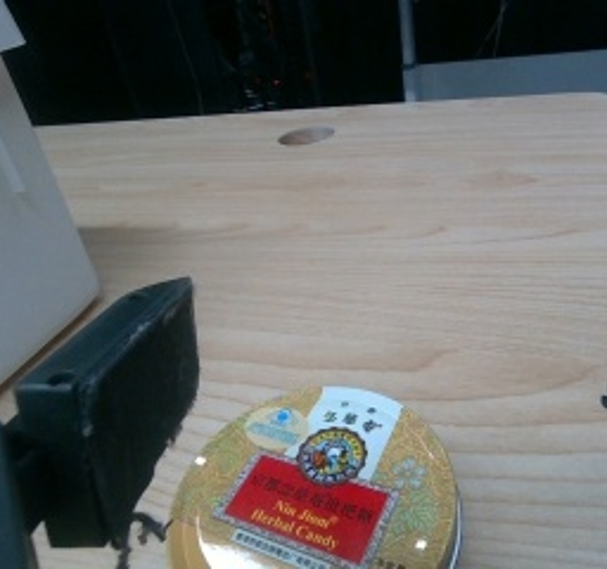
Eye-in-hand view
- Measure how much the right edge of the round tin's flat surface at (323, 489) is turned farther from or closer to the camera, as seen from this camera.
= 12° closer
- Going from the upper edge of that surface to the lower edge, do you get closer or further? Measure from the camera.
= closer
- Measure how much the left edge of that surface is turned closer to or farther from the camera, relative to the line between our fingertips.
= 8° farther
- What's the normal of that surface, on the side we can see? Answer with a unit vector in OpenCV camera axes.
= x=-0.19, y=-0.82, z=-0.54
